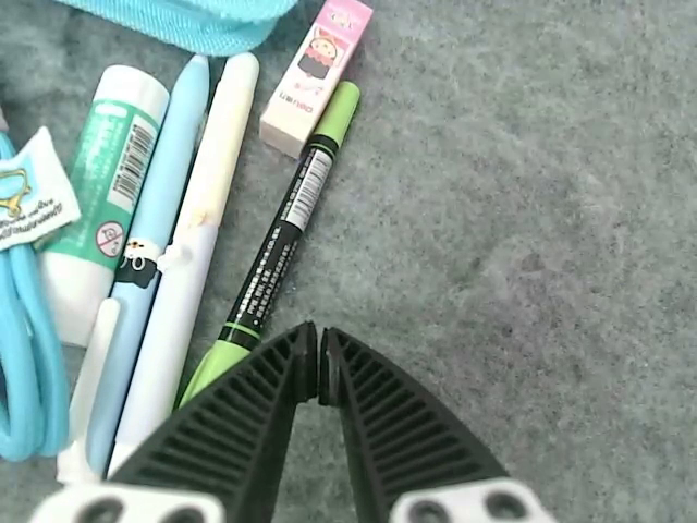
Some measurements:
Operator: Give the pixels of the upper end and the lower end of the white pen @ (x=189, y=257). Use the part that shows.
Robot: (x=244, y=51) and (x=129, y=477)
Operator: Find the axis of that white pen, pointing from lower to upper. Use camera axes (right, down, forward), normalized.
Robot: x=0.17, y=-0.95, z=0.26
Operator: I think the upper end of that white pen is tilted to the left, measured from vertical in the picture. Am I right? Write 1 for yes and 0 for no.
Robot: 0
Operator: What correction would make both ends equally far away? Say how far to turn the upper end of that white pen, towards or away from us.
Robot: turn it 14 degrees towards us
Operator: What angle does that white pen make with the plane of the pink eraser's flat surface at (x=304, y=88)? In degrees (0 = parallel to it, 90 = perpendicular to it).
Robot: 1 degree
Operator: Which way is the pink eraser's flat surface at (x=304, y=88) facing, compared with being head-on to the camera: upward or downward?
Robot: up
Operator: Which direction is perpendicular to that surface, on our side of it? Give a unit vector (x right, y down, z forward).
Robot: x=0.20, y=-0.20, z=-0.96
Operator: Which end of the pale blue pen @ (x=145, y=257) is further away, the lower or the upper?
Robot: upper
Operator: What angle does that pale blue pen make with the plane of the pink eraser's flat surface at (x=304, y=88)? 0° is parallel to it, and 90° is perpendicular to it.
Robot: 3 degrees
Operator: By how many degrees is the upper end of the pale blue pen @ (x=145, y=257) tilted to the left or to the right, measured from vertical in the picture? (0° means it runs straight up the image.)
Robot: 14 degrees right
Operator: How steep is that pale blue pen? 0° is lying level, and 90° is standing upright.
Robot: 0 degrees
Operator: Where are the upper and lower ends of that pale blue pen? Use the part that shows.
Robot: (x=196, y=54) and (x=91, y=475)
